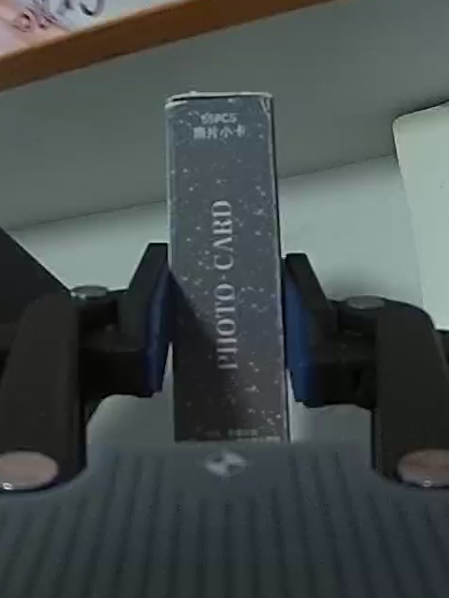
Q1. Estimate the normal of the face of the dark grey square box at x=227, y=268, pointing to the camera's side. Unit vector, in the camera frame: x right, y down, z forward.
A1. (-0.01, -0.16, -0.99)

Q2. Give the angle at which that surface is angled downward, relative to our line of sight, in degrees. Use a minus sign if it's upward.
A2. -12

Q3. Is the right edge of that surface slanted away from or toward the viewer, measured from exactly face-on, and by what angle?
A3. Toward by 1°

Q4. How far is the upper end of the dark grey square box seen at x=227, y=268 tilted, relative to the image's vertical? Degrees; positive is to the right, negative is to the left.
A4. -3

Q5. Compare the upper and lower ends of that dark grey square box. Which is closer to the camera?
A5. Lower

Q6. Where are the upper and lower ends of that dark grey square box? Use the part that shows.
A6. x=219, y=92 and x=235, y=443

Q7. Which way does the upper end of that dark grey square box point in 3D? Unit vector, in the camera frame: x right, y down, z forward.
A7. (-0.04, -0.99, 0.16)

